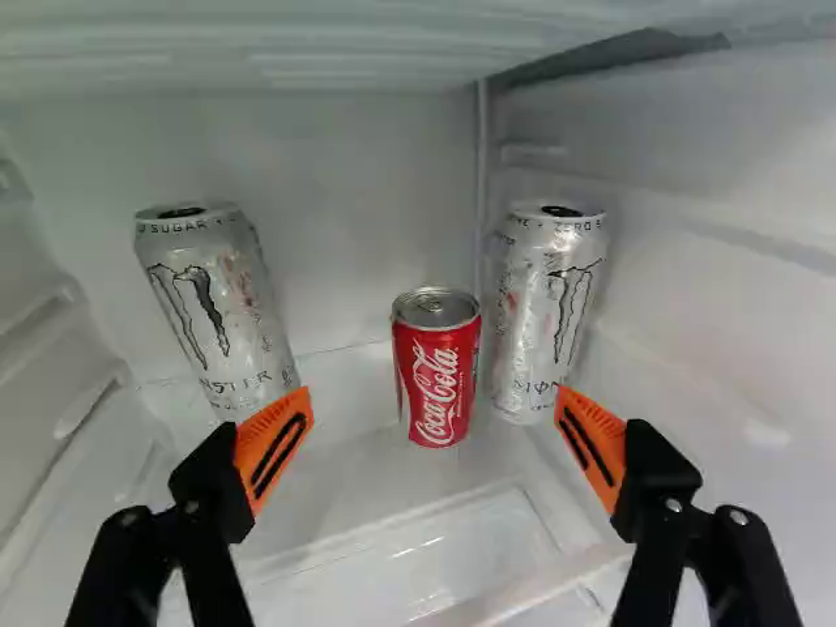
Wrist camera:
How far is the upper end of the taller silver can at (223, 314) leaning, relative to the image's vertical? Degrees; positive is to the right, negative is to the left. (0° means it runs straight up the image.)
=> -19
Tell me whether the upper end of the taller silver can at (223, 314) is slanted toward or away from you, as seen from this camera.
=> toward
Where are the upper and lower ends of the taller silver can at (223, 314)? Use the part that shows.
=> (186, 202) and (258, 414)
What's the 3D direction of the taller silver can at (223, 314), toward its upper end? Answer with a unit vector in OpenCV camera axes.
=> [-0.01, -0.89, -0.45]
